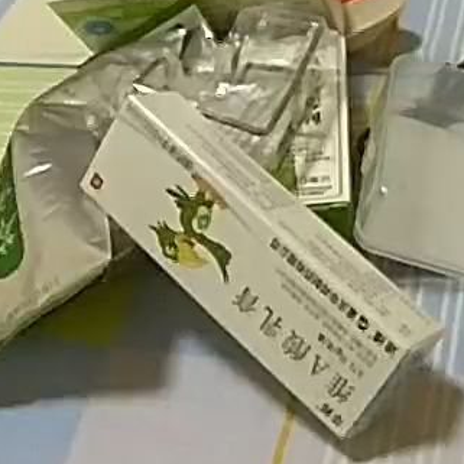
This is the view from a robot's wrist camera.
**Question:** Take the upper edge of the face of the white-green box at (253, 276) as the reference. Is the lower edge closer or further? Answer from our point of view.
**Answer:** Further.

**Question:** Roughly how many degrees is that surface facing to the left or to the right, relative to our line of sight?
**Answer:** 33° left.

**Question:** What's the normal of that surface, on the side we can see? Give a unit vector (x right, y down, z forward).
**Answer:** [-0.55, 0.11, -0.83]

